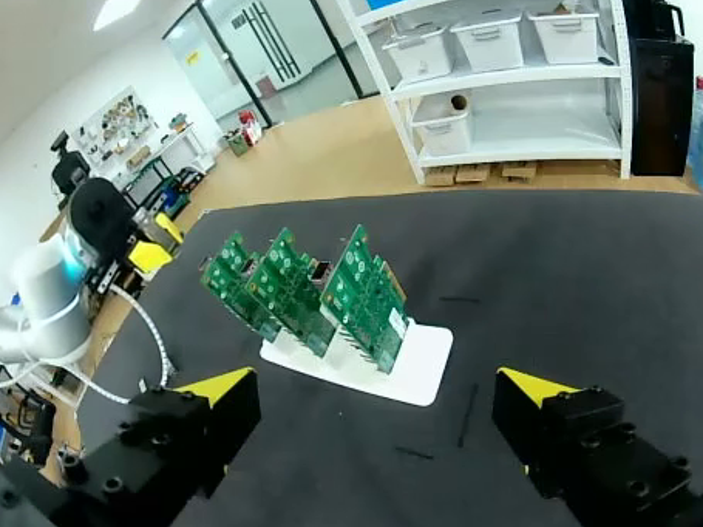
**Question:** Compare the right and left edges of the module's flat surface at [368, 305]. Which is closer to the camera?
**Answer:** left

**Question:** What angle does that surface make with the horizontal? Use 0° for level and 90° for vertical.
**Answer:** 89°

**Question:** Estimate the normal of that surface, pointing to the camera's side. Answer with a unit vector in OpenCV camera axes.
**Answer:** [0.81, 0.05, -0.58]

